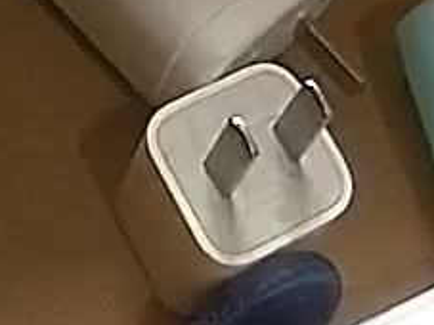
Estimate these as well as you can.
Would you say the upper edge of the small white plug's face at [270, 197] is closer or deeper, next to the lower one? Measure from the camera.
deeper

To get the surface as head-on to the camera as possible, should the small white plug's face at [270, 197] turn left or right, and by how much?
turn it left by 21 deg

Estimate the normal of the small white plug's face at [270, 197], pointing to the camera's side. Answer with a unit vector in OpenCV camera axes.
[0.29, -0.34, -0.89]

